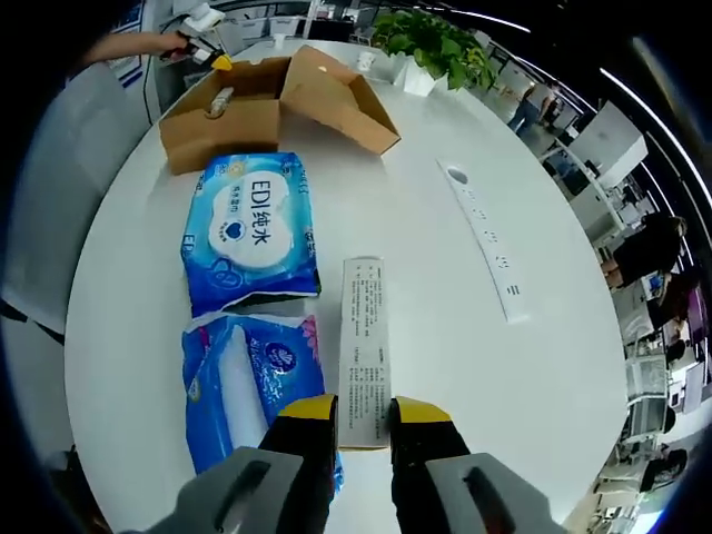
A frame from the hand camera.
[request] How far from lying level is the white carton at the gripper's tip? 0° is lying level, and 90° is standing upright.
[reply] 9 degrees
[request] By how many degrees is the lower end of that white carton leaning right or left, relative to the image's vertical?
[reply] 2 degrees left
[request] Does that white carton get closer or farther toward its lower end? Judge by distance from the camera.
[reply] closer
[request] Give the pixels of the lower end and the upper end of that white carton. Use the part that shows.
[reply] (361, 448) and (367, 257)
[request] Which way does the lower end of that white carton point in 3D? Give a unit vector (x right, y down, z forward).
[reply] [-0.05, 0.78, -0.62]
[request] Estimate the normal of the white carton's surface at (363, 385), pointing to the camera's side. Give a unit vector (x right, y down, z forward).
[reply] [0.00, -0.64, -0.77]
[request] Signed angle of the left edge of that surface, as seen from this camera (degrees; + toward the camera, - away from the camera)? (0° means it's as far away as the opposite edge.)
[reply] 1
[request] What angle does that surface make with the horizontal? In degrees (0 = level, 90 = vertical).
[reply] 17 degrees
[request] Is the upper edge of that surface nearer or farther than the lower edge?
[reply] farther
